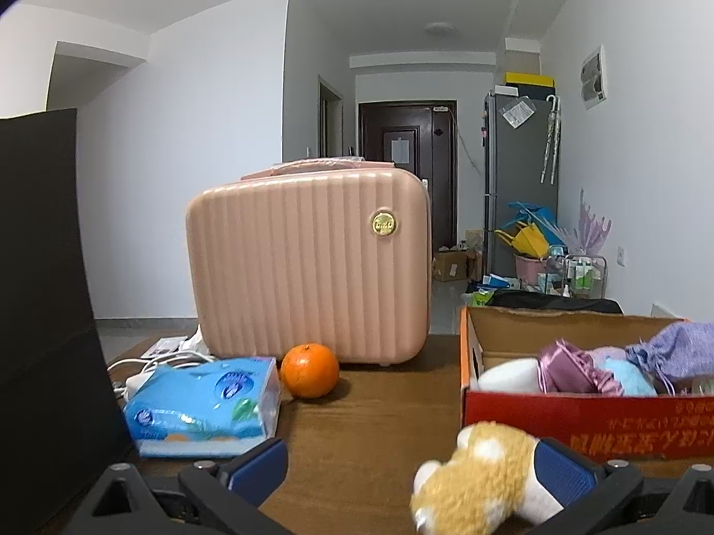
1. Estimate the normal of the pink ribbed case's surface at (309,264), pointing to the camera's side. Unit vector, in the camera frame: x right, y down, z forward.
x=-0.18, y=0.18, z=-0.97
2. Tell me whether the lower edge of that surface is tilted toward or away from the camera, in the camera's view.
Away.
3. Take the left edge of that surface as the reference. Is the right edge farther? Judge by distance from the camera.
Nope.
